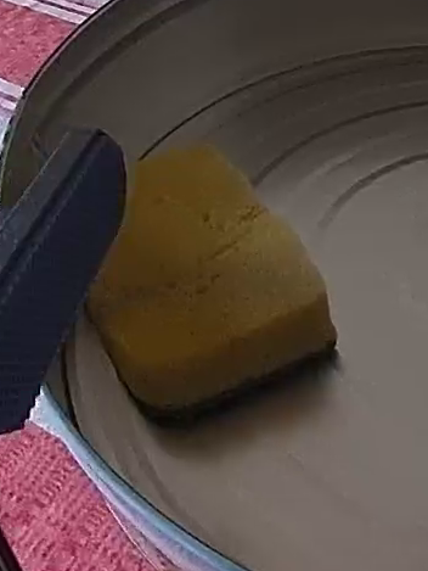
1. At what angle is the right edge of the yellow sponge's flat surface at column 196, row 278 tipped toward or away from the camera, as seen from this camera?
7° toward.
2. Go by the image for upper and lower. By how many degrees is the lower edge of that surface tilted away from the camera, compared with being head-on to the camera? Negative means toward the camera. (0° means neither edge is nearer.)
-35
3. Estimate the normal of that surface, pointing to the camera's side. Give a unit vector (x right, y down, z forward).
[-0.08, -0.56, -0.82]
